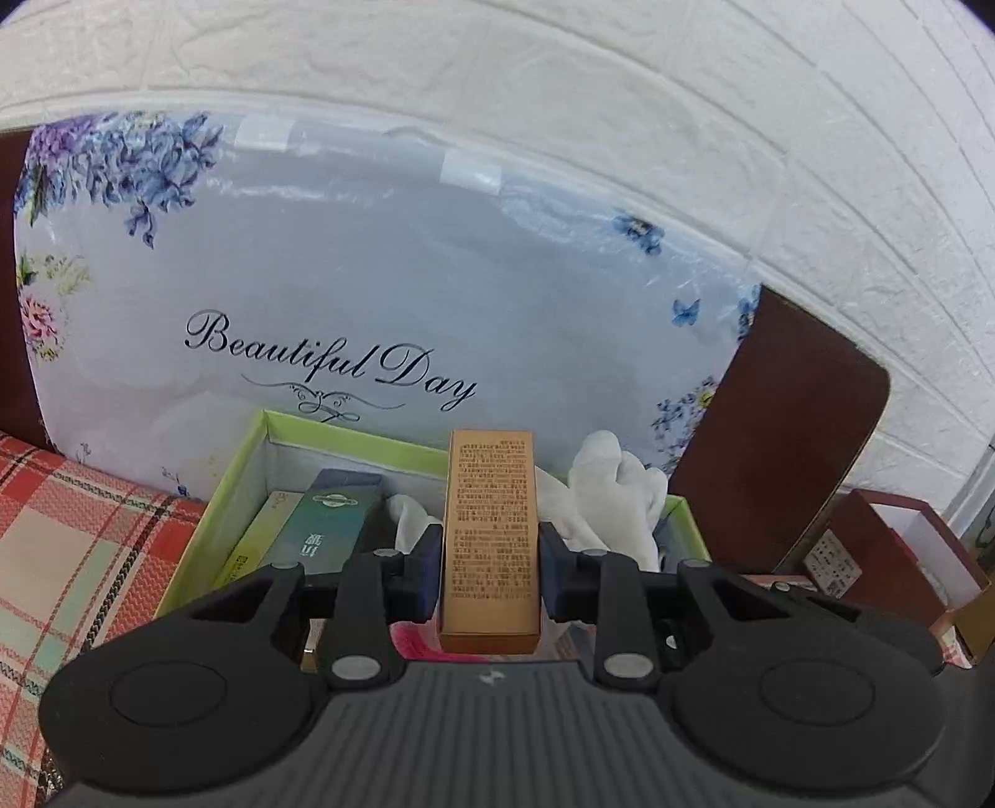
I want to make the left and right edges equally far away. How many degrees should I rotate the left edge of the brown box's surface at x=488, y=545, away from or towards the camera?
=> turn it 1 degree towards the camera
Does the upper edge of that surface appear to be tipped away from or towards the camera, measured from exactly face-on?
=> away from the camera
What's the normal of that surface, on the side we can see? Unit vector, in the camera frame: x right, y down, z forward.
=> (0.00, -0.71, -0.71)
